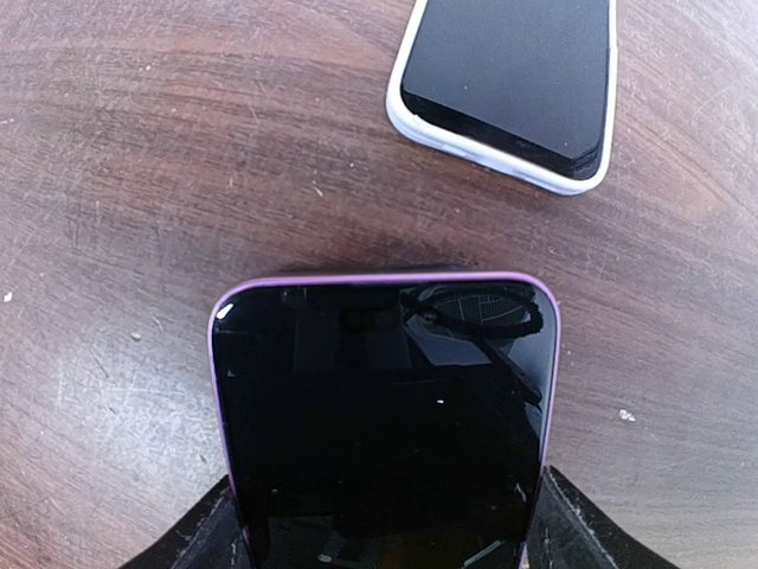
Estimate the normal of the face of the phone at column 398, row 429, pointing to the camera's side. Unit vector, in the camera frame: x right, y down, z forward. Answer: x=0.07, y=0.08, z=-0.99
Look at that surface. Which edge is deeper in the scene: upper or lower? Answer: Lower.
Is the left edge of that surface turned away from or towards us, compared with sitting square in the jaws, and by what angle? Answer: 5 degrees towards.
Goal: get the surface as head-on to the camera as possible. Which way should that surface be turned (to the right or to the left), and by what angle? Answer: Turn it 7 degrees left.
